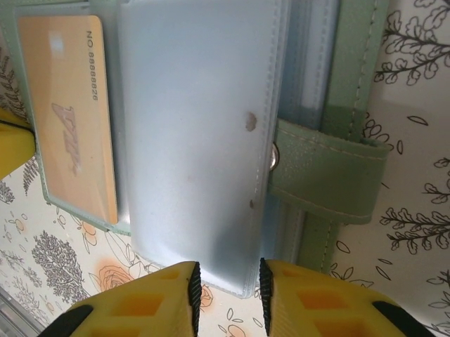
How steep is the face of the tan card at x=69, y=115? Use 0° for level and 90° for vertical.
4 deg
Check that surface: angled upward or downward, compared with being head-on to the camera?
downward
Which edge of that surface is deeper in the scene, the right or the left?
the left edge
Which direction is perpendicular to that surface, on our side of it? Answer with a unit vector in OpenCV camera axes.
(-0.51, 0.27, -0.82)
